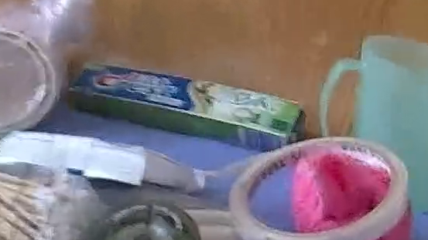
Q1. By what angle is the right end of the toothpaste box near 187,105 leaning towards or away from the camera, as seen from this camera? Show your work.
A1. Ends: right 301,136; left 70,79
Axis, left to right (right, down, forward): x=0.91, y=0.22, z=-0.35
Result: 24° towards

